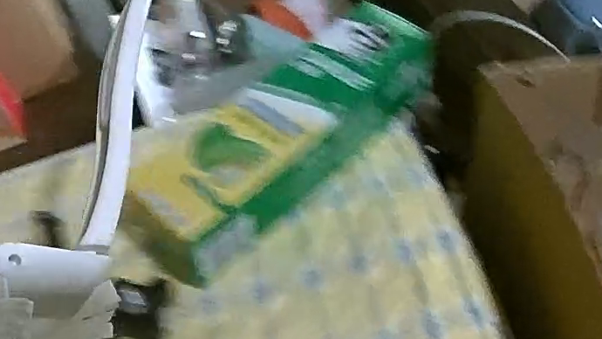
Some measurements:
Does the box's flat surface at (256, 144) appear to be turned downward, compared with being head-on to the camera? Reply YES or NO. NO
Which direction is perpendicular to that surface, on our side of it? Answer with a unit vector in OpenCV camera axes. (0.01, -0.68, -0.74)
